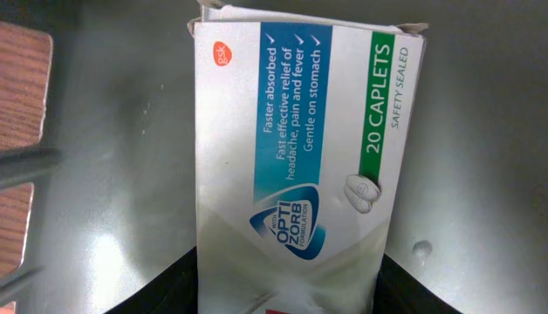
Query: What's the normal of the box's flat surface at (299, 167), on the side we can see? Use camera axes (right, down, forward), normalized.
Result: [-0.05, 0.18, -0.98]
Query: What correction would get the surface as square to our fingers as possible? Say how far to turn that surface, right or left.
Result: Turn it 1 deg right
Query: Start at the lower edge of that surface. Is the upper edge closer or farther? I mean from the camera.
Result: Closer
